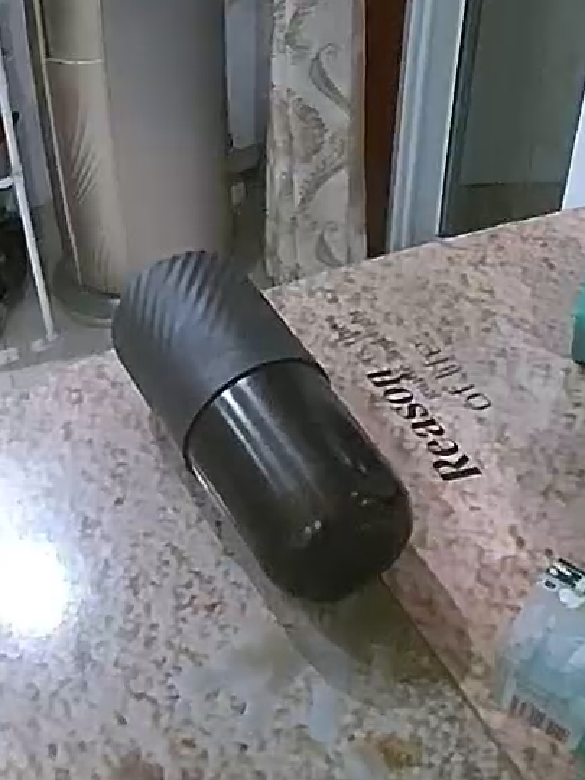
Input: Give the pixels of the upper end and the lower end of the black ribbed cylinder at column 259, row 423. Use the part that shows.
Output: column 151, row 264 and column 368, row 582
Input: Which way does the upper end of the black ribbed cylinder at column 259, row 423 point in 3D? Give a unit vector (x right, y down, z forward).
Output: x=-0.49, y=-0.67, z=0.55
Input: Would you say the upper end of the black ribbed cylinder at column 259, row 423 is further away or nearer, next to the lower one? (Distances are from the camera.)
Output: Further away
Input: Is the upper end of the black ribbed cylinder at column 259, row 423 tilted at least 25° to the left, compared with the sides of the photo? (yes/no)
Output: Yes
